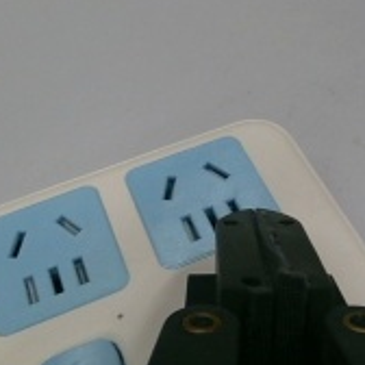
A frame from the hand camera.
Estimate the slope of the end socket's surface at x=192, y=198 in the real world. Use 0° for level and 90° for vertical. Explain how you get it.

Normal (right, down, forward): (-0.07, -0.61, -0.79)
Up: (-0.12, -0.60, -0.79)
Result: 3 degrees

